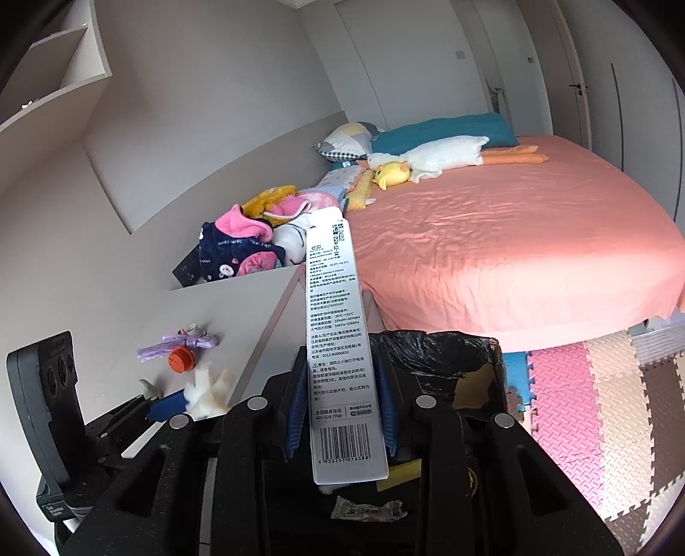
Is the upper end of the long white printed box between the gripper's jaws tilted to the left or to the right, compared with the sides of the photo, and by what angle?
left by 6°
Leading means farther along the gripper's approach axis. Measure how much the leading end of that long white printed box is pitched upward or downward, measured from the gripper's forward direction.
up by 39°
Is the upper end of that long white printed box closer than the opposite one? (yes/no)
no
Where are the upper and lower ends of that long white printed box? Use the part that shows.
(324,209) and (353,483)
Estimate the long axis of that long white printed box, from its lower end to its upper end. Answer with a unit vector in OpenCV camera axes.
[-0.10, -0.78, 0.62]
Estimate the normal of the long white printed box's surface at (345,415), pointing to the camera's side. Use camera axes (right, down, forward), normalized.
[-0.18, -0.55, -0.82]
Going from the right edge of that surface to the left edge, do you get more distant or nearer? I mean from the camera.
more distant
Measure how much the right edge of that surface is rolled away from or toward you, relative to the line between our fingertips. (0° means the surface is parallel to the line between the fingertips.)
toward by 10°
